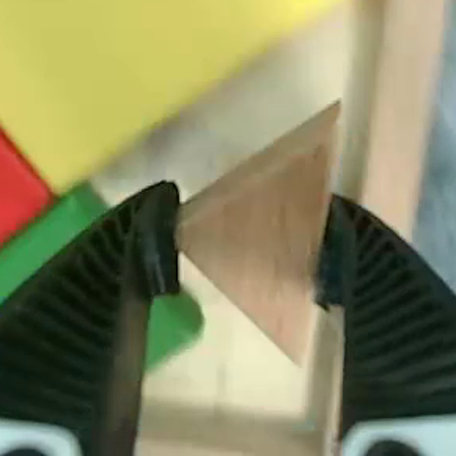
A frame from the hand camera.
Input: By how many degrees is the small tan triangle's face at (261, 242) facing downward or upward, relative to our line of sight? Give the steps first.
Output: Normal (right, down, forward): [-0.16, 0.44, -0.88]
Result: 28 deg down
